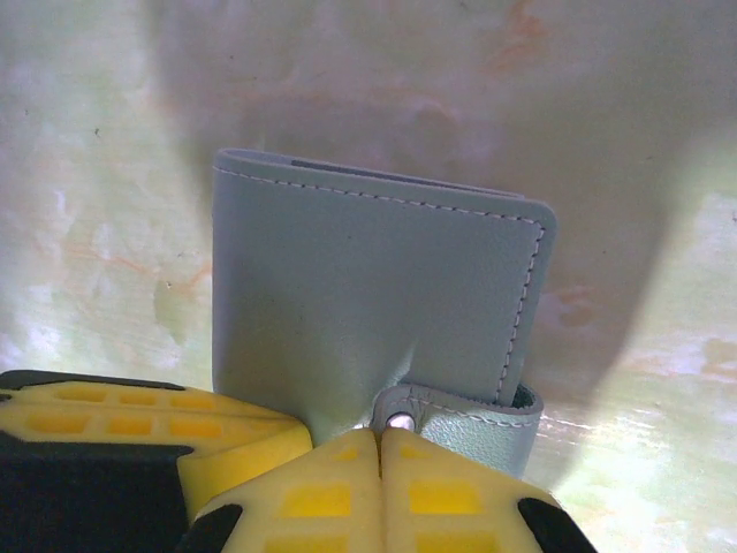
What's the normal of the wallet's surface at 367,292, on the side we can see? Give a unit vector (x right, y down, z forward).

[-0.34, 0.24, -0.91]

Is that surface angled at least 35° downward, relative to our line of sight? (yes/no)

No

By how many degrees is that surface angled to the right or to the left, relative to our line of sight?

21° to the left

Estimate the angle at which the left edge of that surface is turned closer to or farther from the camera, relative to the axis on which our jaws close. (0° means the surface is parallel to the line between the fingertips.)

19° farther from the camera

